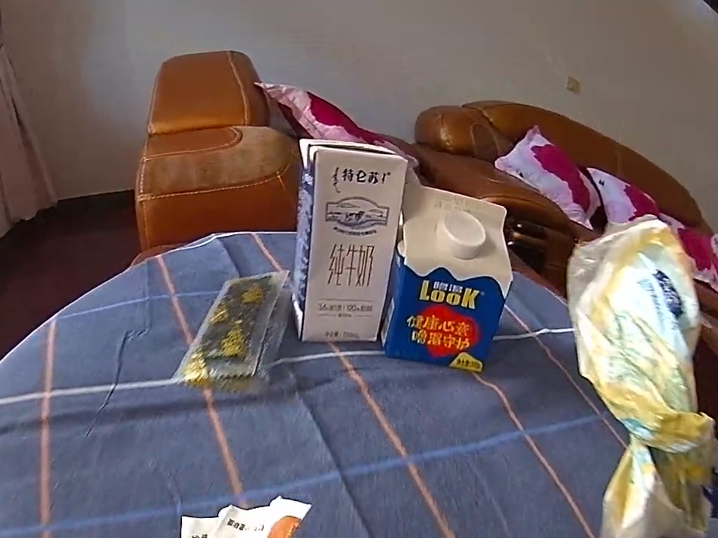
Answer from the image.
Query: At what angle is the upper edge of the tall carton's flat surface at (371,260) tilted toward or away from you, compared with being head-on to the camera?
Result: Toward by 24°.
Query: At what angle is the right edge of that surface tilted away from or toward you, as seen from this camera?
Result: Away by 18°.
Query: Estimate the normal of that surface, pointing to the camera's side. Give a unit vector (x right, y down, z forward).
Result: x=0.27, y=0.41, z=-0.87
